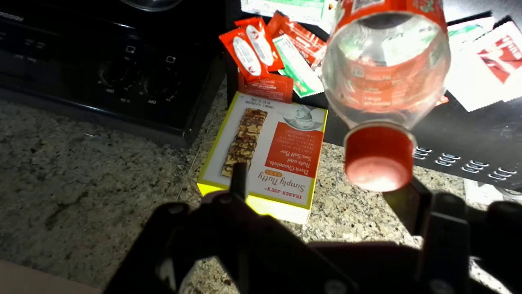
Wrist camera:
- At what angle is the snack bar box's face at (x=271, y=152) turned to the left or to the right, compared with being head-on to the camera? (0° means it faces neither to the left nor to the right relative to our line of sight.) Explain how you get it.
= Normal (right, down, forward): (0.01, -0.57, -0.82)
Result: 3 deg right
